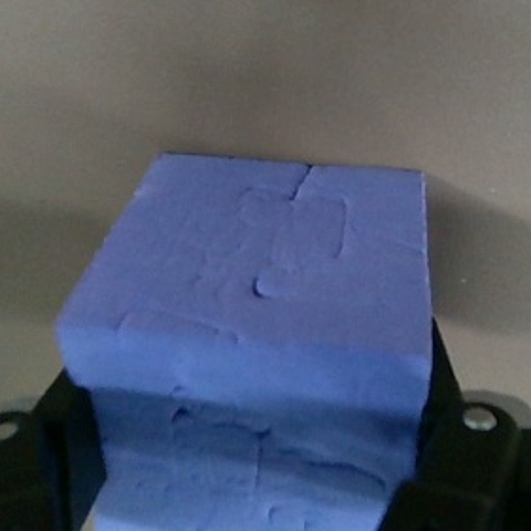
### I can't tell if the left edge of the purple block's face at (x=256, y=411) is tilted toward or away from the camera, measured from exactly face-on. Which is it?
Away.

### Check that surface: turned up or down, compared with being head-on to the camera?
Down.

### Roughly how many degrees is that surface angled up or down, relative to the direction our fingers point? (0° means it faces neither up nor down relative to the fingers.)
Down by 16°.

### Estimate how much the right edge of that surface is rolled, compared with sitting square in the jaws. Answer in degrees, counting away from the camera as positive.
-7

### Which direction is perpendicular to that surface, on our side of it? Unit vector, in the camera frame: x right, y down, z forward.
[-0.17, 0.59, -0.79]

